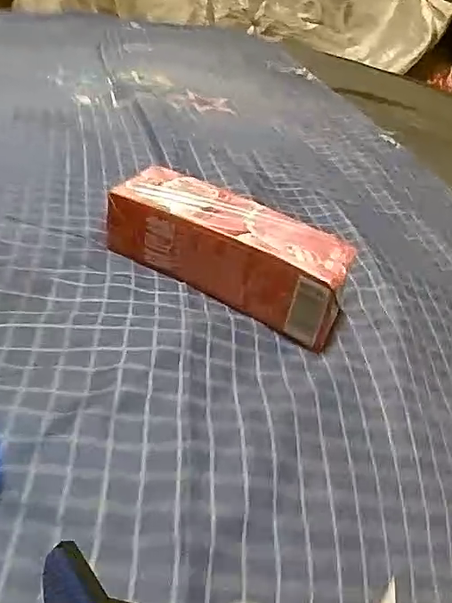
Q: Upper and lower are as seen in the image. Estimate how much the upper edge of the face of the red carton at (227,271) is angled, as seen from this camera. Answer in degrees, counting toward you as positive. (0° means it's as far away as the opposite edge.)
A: 15
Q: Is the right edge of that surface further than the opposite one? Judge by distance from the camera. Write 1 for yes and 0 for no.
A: 0
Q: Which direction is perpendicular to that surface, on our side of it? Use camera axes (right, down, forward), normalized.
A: x=-0.35, y=0.28, z=-0.89
